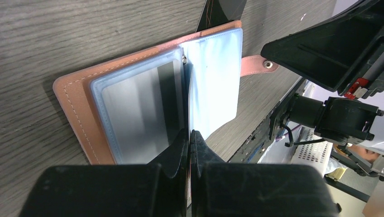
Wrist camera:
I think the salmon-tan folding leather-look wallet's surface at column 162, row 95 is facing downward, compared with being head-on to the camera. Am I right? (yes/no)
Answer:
Yes
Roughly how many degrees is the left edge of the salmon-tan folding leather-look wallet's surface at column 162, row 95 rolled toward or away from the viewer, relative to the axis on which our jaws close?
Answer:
Toward by 49 degrees
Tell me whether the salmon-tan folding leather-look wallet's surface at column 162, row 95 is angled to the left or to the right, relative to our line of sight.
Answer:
Right
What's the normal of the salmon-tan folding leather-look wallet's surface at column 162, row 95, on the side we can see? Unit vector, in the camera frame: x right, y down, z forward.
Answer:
[0.75, 0.30, -0.58]
